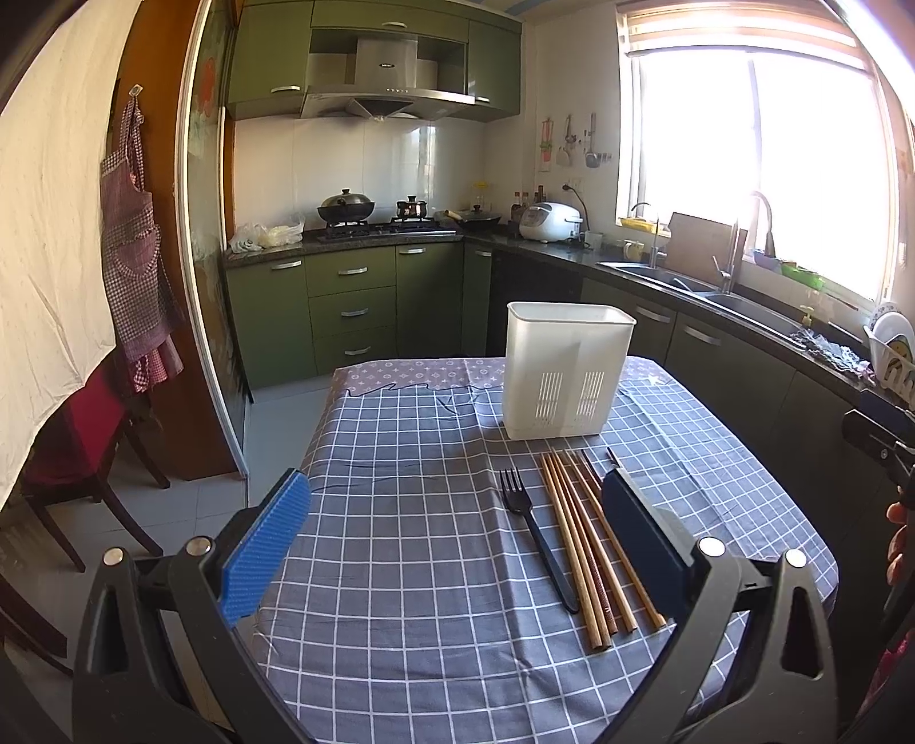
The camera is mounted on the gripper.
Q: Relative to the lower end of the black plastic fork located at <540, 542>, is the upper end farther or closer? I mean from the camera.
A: Farther
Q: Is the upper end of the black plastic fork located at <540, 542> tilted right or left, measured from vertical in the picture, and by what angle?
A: 27 degrees left
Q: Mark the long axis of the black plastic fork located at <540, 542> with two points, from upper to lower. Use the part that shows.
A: <503, 469> and <576, 613>
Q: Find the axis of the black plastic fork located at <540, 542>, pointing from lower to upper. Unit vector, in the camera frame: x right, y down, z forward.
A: x=-0.25, y=-0.48, z=0.84
